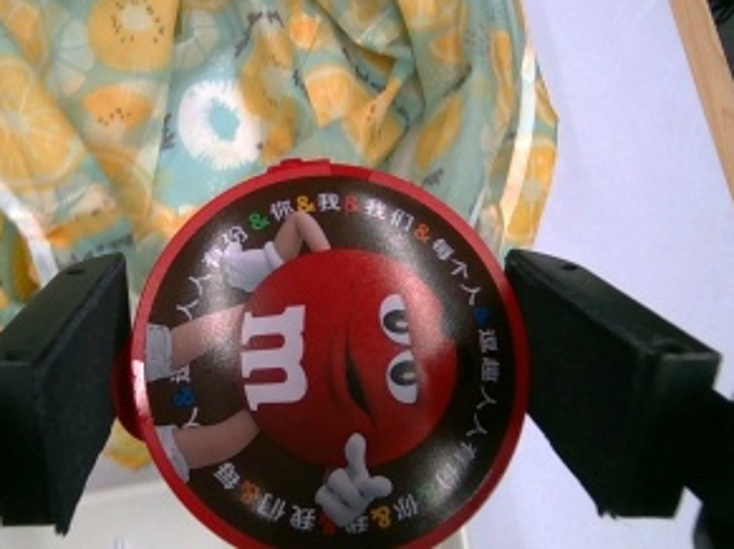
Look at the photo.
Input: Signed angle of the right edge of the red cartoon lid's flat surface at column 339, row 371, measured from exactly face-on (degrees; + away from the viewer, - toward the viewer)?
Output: 10
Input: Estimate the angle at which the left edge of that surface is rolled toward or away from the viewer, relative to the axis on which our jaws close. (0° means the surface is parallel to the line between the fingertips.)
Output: toward by 3°
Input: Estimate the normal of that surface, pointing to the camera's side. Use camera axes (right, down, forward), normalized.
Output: [0.23, -0.01, -0.97]
